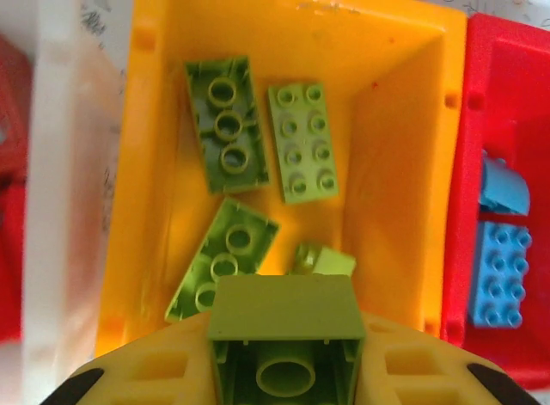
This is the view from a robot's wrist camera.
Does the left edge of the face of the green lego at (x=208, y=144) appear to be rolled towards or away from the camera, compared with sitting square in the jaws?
Towards
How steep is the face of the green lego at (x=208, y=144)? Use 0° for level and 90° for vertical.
1°
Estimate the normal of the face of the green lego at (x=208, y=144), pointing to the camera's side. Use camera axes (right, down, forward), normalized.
[0.20, 0.02, -0.98]
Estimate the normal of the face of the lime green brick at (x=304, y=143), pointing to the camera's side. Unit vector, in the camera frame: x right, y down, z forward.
[0.17, 0.01, -0.98]
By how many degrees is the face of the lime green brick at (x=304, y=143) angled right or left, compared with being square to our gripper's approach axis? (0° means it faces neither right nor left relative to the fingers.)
Right by 12°
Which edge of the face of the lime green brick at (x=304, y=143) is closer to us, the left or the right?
Left
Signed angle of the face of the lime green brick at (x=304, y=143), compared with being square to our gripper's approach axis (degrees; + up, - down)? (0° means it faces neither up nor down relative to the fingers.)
25
